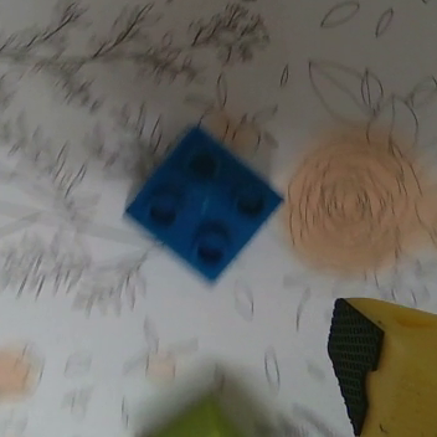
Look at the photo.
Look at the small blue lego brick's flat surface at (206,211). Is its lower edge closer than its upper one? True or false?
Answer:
false
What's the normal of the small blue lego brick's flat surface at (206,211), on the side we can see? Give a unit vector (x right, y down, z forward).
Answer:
x=0.12, y=0.23, z=-0.97
